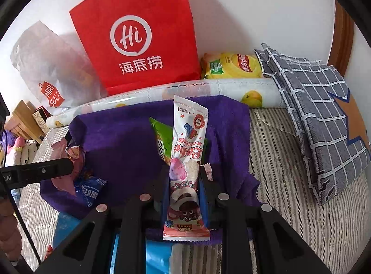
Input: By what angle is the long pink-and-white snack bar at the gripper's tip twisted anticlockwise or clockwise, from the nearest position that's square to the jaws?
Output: Clockwise by 5 deg.
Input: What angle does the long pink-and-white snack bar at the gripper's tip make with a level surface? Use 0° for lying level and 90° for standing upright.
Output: 23 deg.
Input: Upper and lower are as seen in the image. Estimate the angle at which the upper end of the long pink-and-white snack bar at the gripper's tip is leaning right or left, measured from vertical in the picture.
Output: Right by 4 deg.
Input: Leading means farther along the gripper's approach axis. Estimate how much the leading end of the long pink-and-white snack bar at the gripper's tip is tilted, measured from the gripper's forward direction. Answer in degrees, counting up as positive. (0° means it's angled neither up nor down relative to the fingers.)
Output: 59
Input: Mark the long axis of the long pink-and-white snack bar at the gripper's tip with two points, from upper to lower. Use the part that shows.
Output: [190, 96] and [180, 241]
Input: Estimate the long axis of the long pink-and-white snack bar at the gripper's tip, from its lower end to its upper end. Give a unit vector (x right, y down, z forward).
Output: [0.07, -0.96, 0.26]
